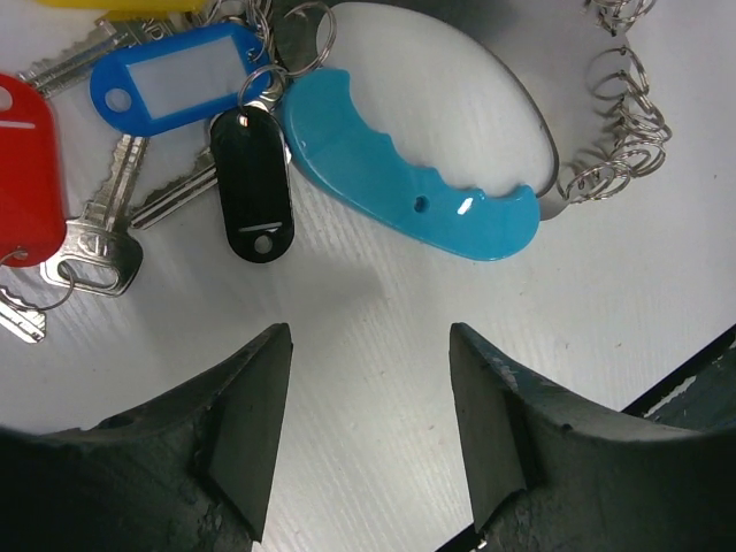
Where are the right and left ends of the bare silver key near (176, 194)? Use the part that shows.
(220, 163) and (130, 226)
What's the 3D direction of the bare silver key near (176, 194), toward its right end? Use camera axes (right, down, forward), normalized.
[0.75, -0.62, 0.21]
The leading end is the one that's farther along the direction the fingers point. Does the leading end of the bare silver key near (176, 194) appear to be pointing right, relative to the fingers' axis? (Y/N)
Y
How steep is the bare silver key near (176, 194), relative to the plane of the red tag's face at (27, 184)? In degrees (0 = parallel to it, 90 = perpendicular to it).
2°
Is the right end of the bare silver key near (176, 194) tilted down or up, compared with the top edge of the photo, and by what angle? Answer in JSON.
{"direction": "up", "degrees": 35}
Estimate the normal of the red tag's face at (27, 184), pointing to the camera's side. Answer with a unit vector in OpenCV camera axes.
[0.38, 0.23, -0.89]
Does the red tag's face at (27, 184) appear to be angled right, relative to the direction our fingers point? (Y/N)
Y
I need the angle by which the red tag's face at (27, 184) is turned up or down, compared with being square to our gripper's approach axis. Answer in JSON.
{"direction": "up", "degrees": 36}
